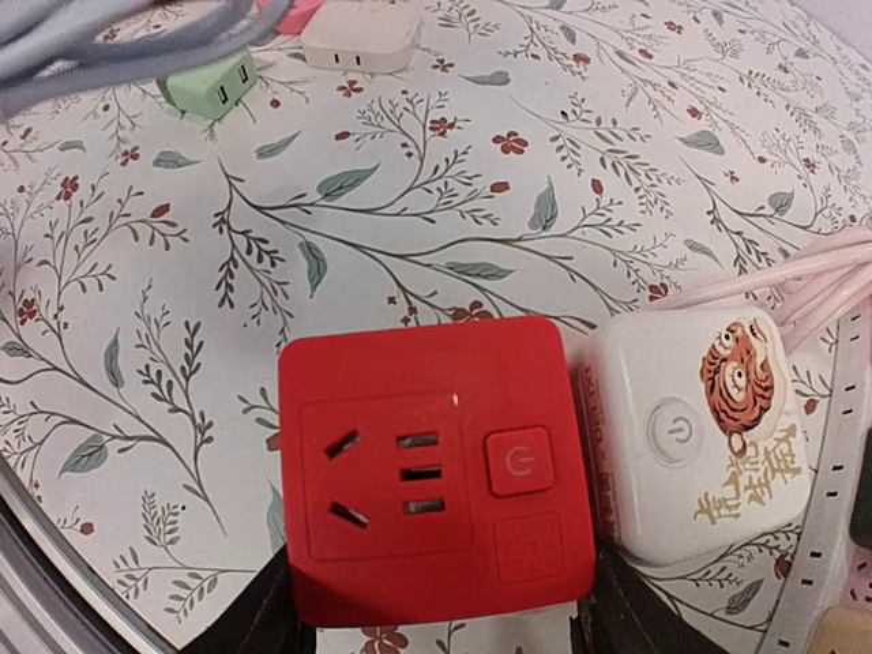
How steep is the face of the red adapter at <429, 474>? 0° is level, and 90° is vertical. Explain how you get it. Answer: Normal (right, down, forward): [0.01, -0.33, -0.94]
Up: [0.03, -0.32, -0.95]
Result: 1 degree
